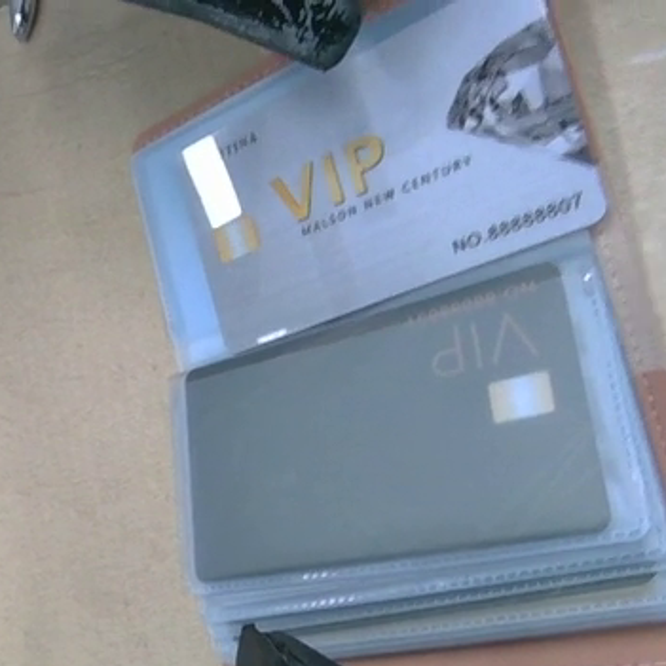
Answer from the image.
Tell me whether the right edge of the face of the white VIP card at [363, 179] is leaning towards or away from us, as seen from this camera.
towards us
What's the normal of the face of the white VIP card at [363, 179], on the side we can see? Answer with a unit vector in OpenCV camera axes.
x=-0.33, y=-0.04, z=-0.94
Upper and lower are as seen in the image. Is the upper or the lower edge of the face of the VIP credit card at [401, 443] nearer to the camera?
the lower edge
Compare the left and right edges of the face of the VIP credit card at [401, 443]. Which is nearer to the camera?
the right edge
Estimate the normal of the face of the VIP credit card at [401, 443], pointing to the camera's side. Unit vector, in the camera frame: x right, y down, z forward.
x=-0.37, y=-0.33, z=-0.87
